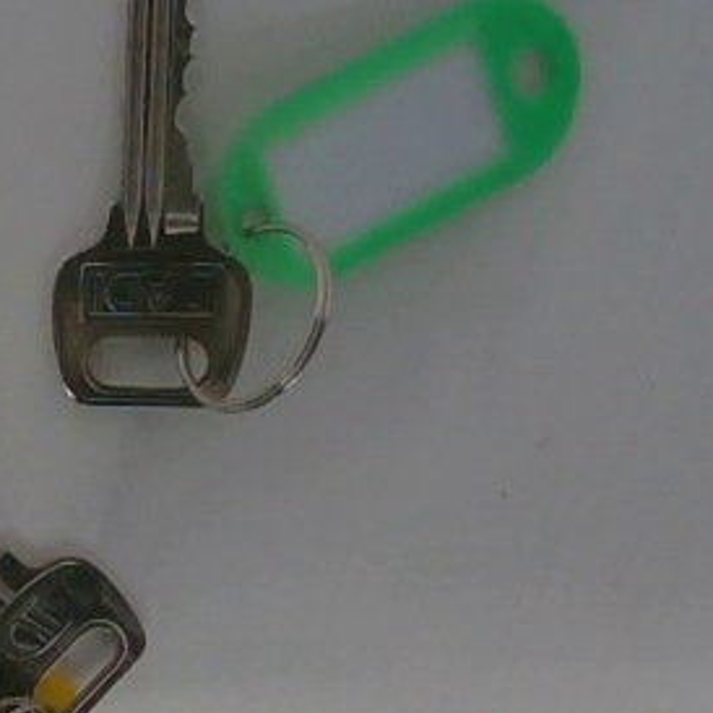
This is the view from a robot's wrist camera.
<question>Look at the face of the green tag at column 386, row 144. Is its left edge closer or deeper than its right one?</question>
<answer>Closer</answer>
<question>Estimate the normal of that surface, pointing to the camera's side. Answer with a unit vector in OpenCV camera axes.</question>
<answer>[0.40, 0.09, -0.91]</answer>
